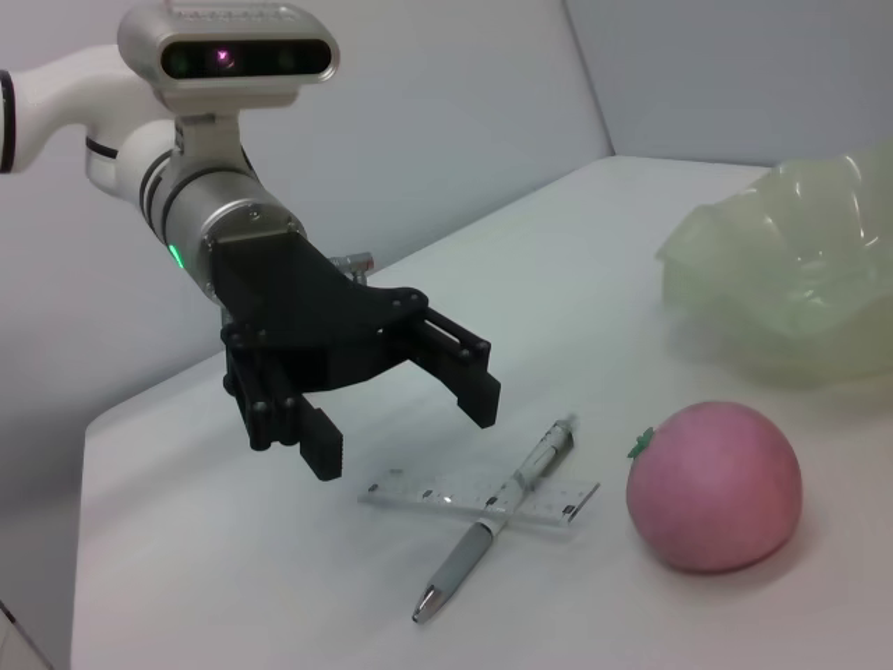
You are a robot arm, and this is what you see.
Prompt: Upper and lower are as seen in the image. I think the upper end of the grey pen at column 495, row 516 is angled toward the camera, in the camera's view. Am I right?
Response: no

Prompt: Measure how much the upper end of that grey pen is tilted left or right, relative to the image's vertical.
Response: 38 degrees right

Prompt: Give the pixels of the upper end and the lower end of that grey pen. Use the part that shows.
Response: column 572, row 416 and column 415, row 621

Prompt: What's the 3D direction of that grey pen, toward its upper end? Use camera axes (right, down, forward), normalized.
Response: x=0.56, y=-0.54, z=0.63

